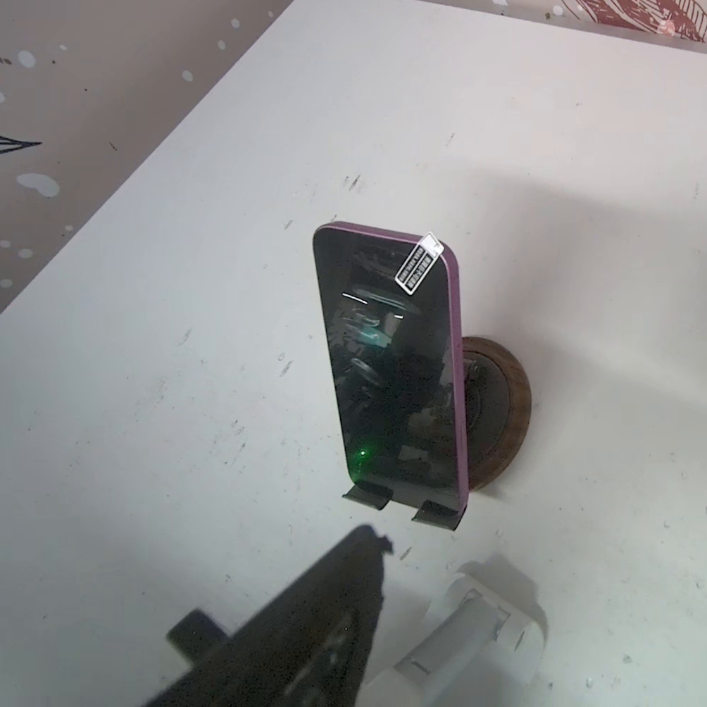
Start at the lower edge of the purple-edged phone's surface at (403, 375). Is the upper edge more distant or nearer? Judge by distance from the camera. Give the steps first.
Normal (right, down, forward): (-0.63, 0.45, -0.63)
Result: nearer
